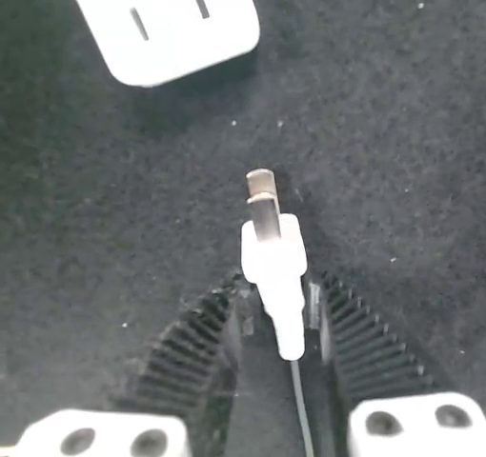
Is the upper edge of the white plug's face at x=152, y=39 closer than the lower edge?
Yes
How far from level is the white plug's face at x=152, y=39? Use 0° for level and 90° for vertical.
14°
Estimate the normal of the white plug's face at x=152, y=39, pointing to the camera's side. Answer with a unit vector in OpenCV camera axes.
[-0.03, 0.56, -0.83]
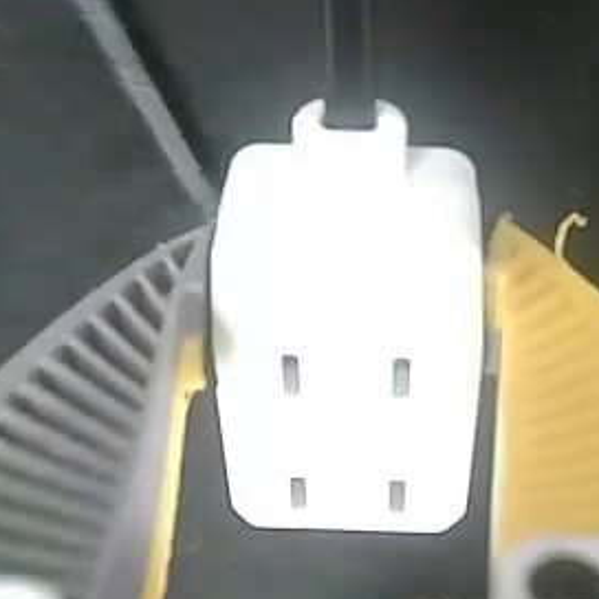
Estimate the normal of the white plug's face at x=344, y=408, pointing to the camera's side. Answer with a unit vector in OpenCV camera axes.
[-0.11, 0.64, -0.76]
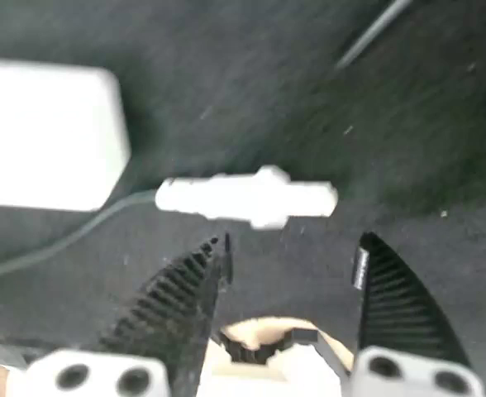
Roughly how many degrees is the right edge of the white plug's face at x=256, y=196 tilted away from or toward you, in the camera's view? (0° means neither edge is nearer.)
7° toward
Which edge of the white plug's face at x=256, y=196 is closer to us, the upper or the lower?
Upper
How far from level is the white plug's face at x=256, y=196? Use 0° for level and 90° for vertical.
2°
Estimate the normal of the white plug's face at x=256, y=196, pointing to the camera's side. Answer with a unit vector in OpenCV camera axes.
[-0.12, 0.66, -0.74]
